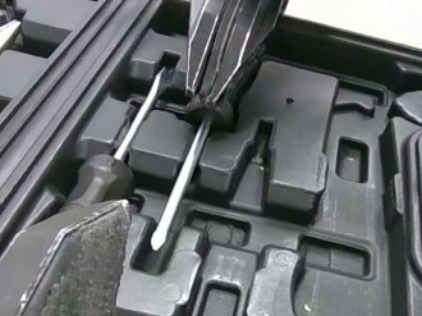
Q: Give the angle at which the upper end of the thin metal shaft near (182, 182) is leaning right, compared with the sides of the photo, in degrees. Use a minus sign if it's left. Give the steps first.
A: Ends: upper (210, 114); lower (154, 250)
Result: 22
